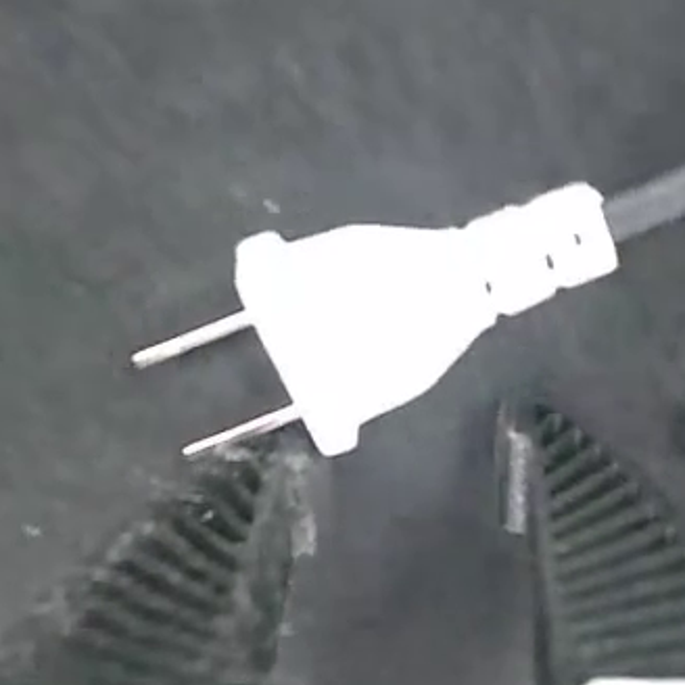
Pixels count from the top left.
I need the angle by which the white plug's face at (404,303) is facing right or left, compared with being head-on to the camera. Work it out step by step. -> Normal (right, down, forward): (0.06, 0.43, -0.90)
Result: 7° right
